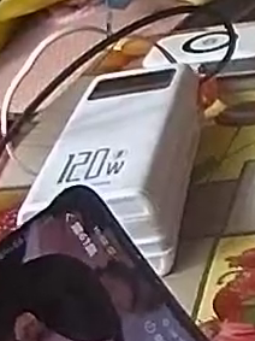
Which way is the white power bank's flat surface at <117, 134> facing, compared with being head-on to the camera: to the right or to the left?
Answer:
To the left
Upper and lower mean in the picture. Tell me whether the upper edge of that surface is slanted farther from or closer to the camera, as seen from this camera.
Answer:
Farther from the camera
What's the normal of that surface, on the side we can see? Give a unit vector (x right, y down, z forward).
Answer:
(-0.27, -0.87, -0.42)
